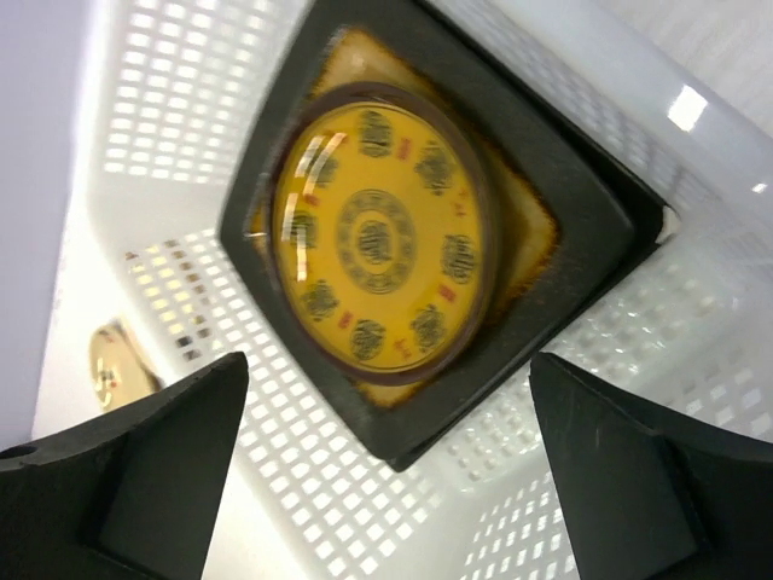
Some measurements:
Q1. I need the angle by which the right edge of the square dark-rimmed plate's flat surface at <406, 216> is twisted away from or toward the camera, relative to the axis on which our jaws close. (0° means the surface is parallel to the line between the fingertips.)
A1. Toward by 36°

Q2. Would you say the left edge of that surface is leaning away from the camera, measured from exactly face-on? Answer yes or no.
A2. Yes

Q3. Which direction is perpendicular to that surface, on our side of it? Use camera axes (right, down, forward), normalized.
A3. (-0.60, 0.19, -0.78)

